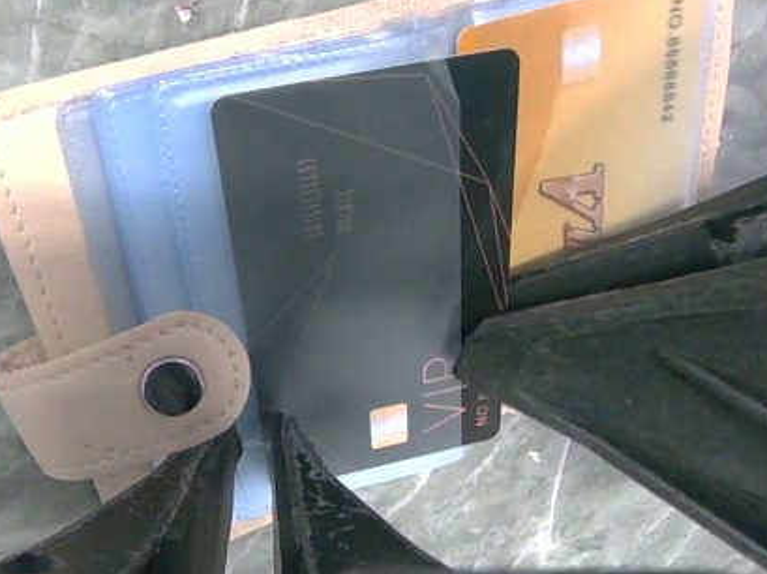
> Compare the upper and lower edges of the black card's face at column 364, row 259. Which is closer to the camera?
the upper edge
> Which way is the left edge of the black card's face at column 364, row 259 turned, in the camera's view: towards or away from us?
towards us
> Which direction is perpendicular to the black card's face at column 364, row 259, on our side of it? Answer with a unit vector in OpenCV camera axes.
(0.44, 0.35, -0.82)
